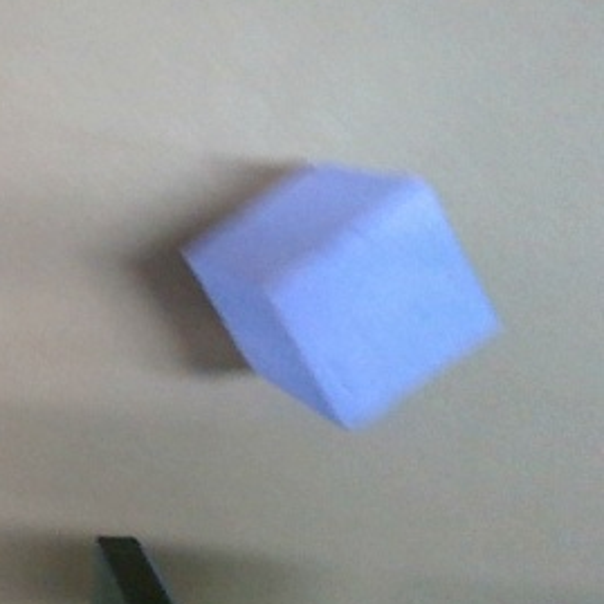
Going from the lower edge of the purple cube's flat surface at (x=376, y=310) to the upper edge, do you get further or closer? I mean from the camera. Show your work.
Normal (right, down, forward): (0.49, 0.24, -0.84)
Result: closer

